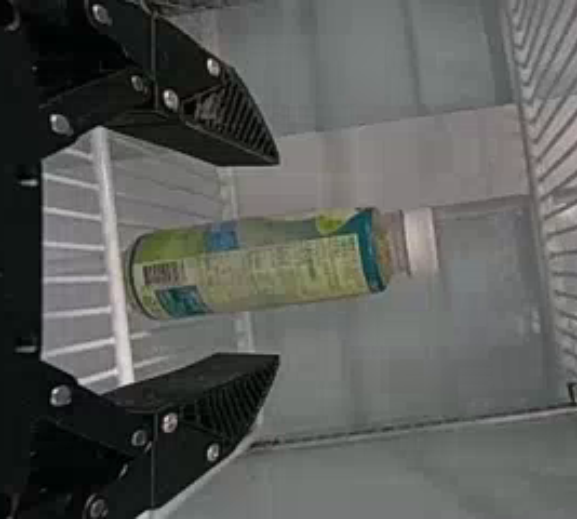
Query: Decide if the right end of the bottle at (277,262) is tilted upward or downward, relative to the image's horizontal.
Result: up
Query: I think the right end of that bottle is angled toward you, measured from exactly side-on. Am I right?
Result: yes
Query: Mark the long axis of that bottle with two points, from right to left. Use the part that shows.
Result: (405,244) and (126,284)
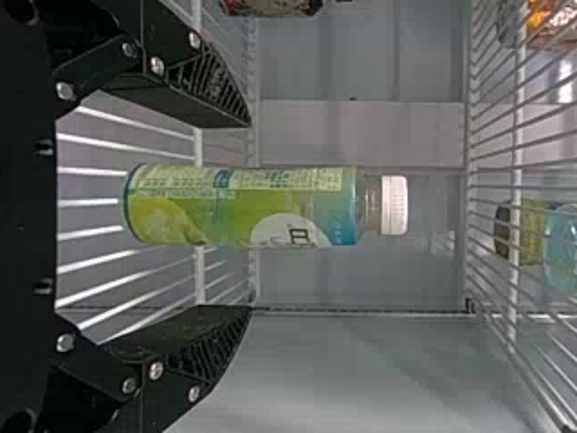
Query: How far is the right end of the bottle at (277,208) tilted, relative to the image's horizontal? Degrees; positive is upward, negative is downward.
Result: 0
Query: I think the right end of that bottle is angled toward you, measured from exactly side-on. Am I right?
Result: yes
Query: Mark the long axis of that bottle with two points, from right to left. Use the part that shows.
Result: (406,208) and (123,207)
